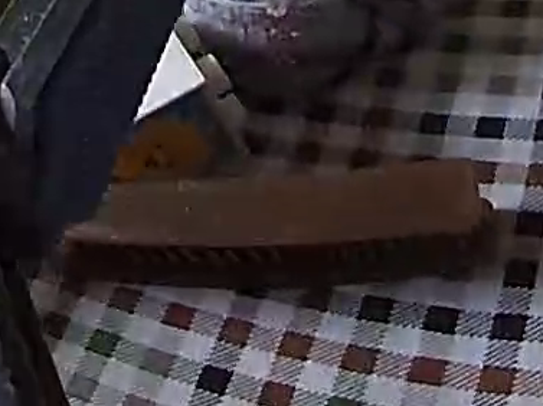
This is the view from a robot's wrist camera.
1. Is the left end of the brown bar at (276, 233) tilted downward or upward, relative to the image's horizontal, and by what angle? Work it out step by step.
Ends: left (58, 236); right (494, 206)
Result: Downward by 4 degrees
